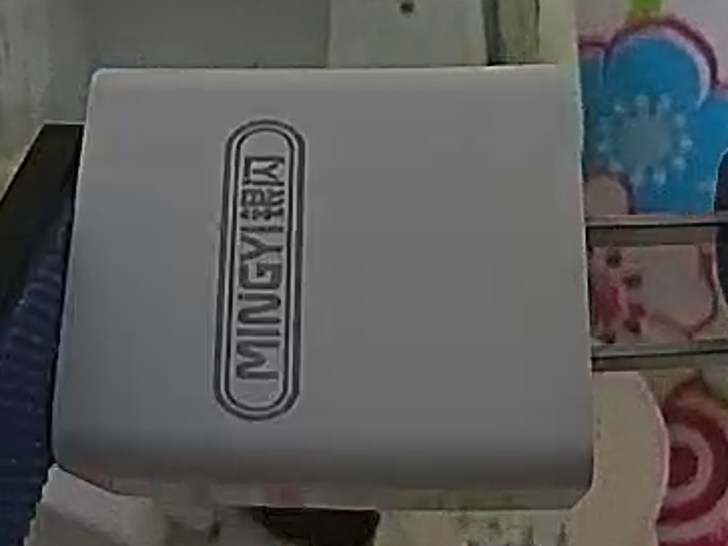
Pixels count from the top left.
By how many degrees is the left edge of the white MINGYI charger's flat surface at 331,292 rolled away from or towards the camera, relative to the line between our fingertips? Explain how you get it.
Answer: Normal (right, down, forward): [-0.11, -0.28, -0.95]
Line between the fingertips: [1.00, 0.01, -0.04]
Result: 4° away from the camera.
